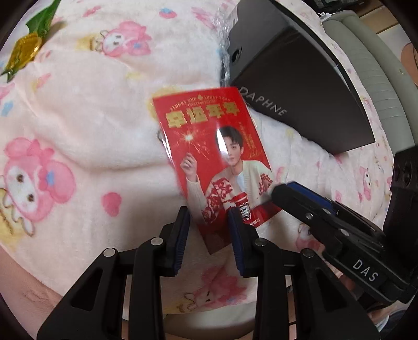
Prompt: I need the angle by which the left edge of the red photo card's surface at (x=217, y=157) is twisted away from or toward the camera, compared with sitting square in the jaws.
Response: 20° toward

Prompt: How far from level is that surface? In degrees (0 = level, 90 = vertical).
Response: 4°

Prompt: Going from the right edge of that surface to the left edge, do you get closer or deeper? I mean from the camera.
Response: closer

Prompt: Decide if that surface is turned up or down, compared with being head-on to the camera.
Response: up

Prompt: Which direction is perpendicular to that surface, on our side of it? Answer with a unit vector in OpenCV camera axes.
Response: [0.37, -0.14, -0.92]

